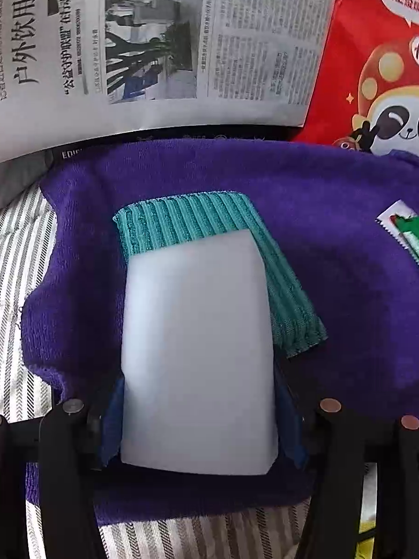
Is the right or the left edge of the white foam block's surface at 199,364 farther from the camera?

left

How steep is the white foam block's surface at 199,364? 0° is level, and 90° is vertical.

15°

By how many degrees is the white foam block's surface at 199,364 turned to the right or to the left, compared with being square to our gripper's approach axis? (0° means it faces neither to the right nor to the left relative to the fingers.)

11° left

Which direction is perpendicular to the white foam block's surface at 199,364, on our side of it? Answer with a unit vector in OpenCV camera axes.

[-0.11, -0.35, -0.93]

